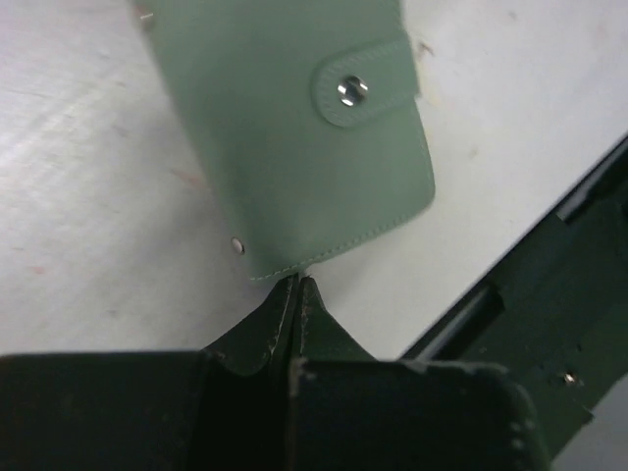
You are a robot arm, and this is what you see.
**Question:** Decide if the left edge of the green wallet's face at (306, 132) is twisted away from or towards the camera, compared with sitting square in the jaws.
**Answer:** towards

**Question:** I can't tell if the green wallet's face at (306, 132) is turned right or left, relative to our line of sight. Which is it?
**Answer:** right

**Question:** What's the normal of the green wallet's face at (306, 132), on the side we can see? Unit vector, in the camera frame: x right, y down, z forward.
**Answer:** (0.40, 0.26, -0.88)

